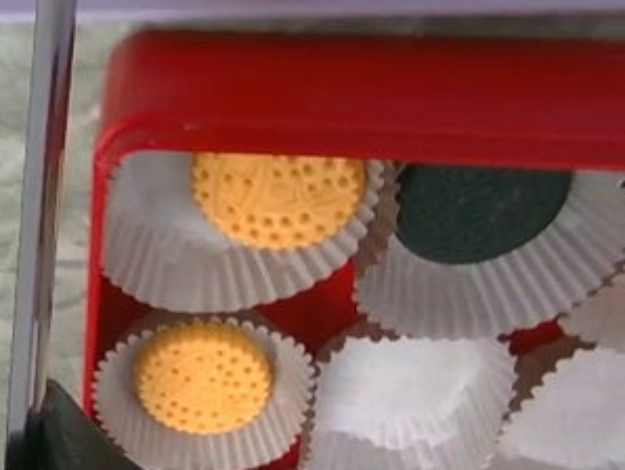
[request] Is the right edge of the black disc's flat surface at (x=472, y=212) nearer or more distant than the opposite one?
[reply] more distant
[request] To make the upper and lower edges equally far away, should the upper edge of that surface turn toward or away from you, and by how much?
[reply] turn it away from me by 39°
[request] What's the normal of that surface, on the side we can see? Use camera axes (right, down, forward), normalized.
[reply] x=0.20, y=0.61, z=-0.77
